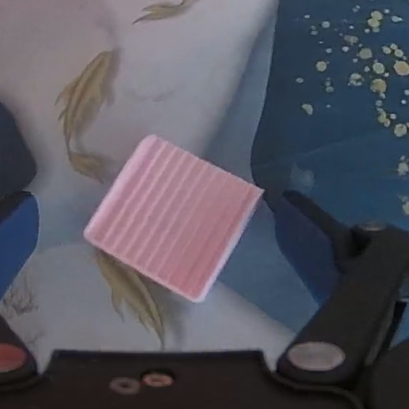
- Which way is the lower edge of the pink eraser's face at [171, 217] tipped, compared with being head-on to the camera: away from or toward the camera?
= toward
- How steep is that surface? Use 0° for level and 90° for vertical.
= 9 deg
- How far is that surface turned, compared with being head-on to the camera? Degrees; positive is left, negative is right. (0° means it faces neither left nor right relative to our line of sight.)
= 0
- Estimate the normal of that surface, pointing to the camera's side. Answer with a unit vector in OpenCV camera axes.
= x=0.05, y=-0.32, z=-0.95
